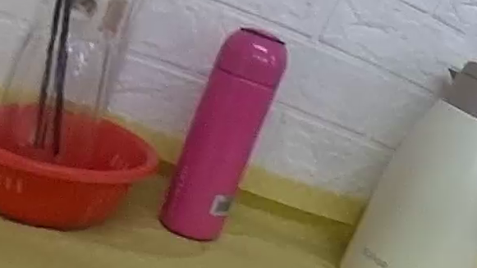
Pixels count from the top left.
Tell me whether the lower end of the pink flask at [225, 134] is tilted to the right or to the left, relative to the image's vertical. Left
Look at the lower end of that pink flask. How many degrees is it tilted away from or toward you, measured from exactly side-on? Away by 11°
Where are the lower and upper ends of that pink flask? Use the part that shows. [189, 238] and [266, 33]
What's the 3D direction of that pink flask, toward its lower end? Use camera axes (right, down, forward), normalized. [-0.34, 0.93, 0.17]
